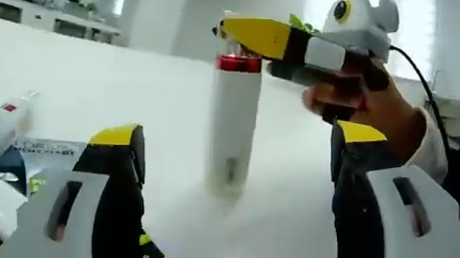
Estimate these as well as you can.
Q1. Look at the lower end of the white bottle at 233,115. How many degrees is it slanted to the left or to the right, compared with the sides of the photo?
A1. 5° left.

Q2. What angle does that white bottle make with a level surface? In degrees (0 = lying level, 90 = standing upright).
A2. 81°.

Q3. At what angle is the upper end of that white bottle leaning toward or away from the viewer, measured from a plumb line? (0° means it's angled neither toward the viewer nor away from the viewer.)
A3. 1° away.

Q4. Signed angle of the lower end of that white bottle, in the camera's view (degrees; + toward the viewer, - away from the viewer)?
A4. -19

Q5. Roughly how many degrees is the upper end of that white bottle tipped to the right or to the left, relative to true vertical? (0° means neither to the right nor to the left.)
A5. 9° left.

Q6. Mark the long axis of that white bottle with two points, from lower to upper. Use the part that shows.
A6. 226,193 and 239,36

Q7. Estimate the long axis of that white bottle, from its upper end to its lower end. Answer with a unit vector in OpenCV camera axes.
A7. (-0.08, 0.94, 0.34)

